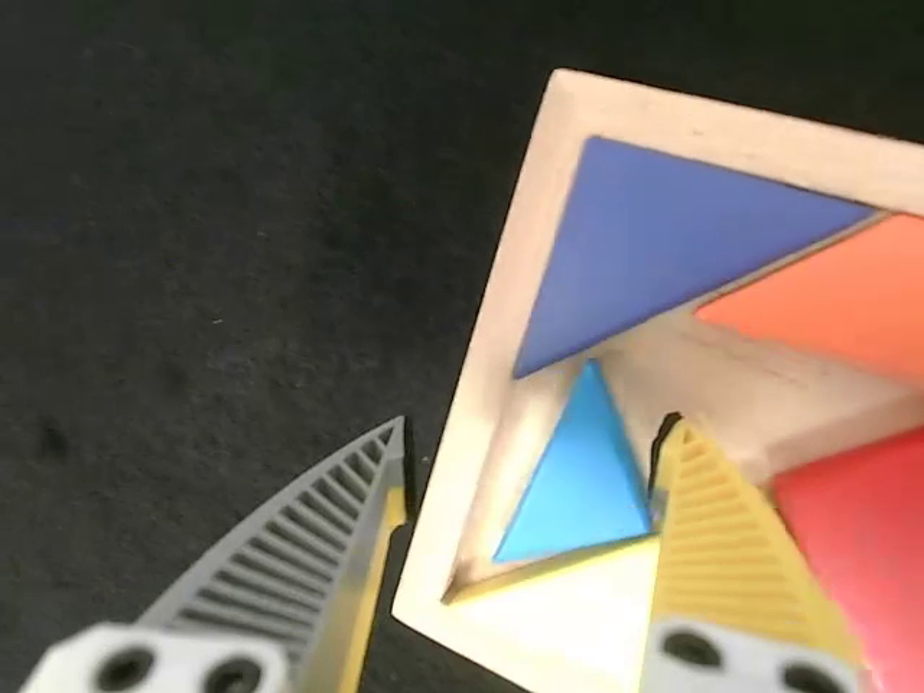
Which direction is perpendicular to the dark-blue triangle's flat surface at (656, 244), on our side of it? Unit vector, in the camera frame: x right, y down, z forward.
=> [-0.37, 0.12, -0.92]
